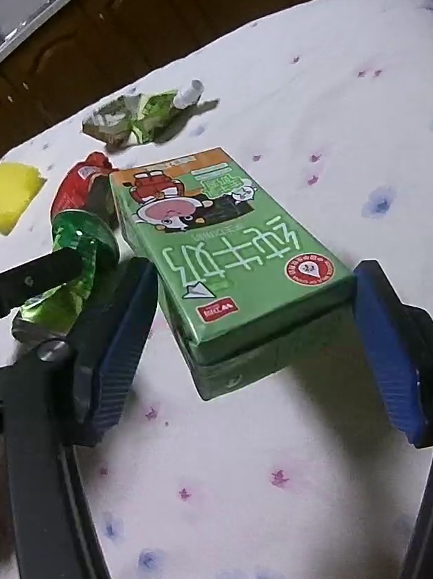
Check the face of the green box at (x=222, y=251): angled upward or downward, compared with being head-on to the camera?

Up

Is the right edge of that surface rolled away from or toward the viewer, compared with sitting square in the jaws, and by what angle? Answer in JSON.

{"direction": "away", "degrees": 1}

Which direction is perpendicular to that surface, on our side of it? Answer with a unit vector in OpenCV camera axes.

(-0.03, -0.70, -0.72)

